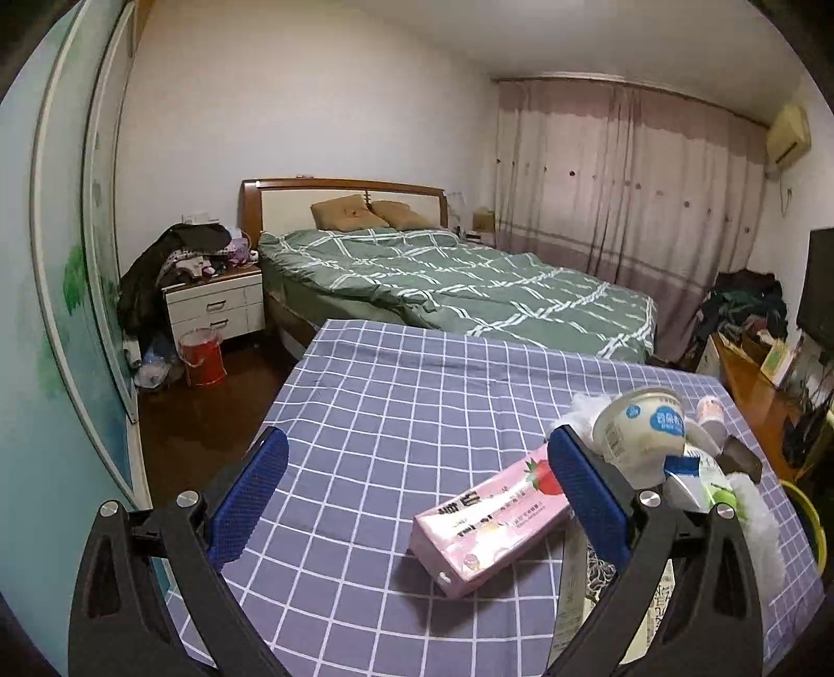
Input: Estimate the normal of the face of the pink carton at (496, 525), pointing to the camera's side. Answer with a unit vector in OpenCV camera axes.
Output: [0.10, -0.88, -0.47]
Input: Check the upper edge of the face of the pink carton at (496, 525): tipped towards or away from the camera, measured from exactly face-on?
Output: away
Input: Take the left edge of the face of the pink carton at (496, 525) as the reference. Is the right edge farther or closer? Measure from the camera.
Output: farther
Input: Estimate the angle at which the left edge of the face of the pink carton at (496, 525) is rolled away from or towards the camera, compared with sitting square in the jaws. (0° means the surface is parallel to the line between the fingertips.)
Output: towards by 5°
